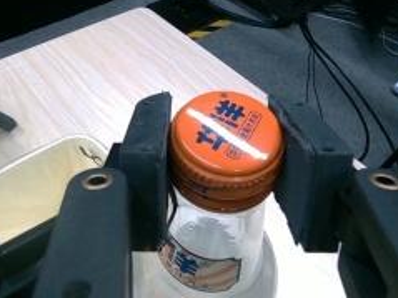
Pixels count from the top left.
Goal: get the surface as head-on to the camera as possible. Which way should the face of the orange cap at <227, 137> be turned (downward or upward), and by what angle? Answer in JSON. {"turn": "down", "degrees": 41}
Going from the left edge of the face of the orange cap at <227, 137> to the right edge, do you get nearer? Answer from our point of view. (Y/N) N
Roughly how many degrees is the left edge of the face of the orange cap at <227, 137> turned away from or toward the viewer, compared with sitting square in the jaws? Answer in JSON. {"direction": "toward", "degrees": 2}
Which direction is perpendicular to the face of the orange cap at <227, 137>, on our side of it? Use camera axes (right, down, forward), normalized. x=0.07, y=-0.62, z=-0.78
